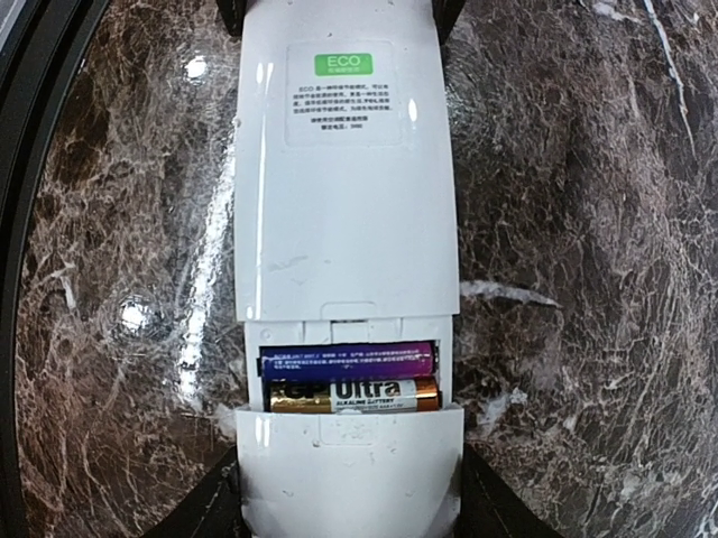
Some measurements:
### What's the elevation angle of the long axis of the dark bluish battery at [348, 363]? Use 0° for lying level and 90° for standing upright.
1°

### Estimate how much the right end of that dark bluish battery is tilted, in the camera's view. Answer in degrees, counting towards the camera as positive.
-1

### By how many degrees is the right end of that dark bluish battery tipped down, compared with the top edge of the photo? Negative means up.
-3

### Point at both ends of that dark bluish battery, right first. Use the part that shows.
[434, 356] and [261, 366]

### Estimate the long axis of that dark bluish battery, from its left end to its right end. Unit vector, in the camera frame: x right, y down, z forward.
[1.00, -0.05, 0.06]

